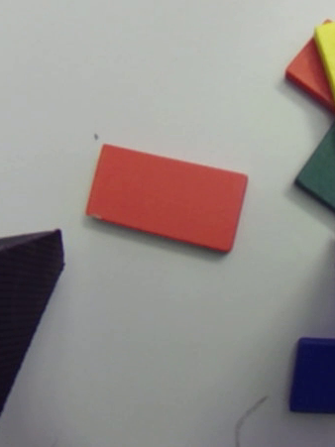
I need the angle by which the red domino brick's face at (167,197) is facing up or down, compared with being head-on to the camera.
5 degrees up
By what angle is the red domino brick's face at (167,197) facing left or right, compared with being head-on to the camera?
12 degrees left
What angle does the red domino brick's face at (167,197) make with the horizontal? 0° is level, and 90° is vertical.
1 degree
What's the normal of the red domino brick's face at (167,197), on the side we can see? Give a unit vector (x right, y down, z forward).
(-0.21, -0.03, -0.98)
